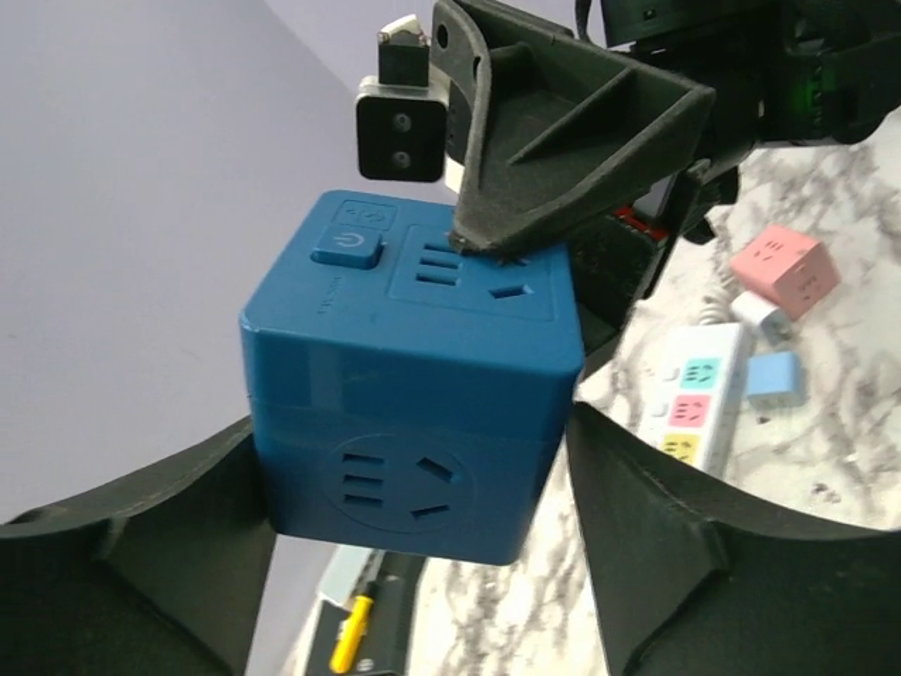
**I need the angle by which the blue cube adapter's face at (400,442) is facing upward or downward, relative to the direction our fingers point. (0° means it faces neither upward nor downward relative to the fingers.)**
Upward by 14 degrees.

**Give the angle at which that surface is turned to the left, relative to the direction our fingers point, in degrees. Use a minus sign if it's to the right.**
5

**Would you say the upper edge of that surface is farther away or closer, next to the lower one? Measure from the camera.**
Closer.

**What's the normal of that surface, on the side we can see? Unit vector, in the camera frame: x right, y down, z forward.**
[-0.09, 0.58, -0.81]

